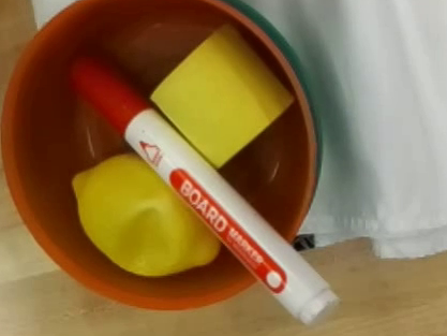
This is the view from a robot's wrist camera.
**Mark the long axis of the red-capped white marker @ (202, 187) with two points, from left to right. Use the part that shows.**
(76, 62) and (326, 311)

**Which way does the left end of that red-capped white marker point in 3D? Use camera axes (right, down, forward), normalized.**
[-0.66, -0.63, 0.42]

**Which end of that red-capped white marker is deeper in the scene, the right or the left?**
the left end

